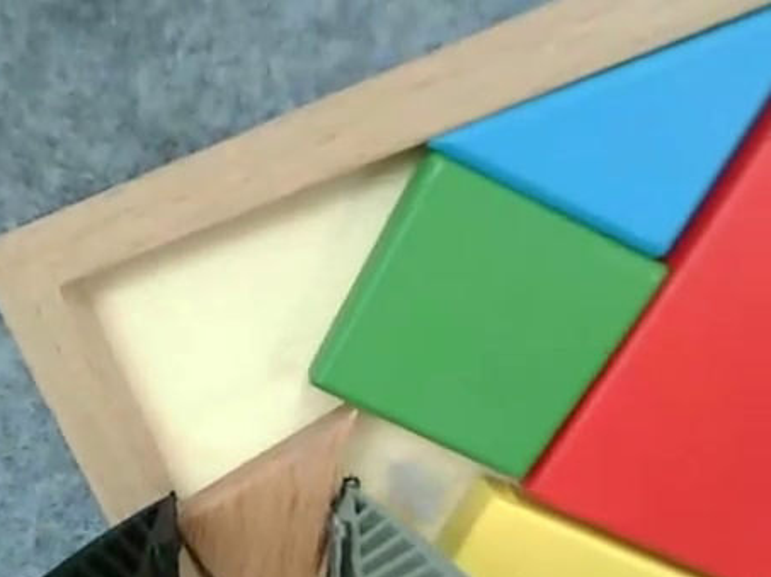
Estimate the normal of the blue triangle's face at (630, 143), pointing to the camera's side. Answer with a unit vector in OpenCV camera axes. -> x=0.15, y=0.23, z=-0.96
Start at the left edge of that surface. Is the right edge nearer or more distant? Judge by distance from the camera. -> More distant.
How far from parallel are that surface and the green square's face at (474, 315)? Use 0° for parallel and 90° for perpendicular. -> 1 degree.
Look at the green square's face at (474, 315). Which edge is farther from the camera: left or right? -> Right.
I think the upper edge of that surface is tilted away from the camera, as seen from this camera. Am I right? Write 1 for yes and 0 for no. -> 0
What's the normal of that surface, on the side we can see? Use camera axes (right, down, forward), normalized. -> x=0.15, y=0.24, z=-0.96
